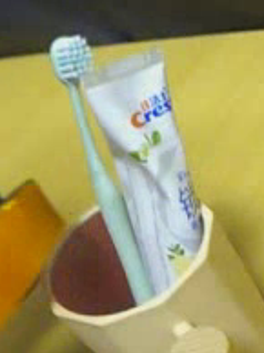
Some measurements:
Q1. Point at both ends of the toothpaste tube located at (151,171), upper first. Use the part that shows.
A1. (124,54) and (182,287)

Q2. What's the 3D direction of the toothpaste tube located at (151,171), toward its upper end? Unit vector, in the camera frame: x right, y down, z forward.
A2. (-0.22, -0.94, -0.26)

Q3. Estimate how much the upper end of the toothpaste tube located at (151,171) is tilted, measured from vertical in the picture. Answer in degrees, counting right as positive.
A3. -14

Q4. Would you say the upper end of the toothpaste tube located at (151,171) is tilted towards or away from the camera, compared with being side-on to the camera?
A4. Towards

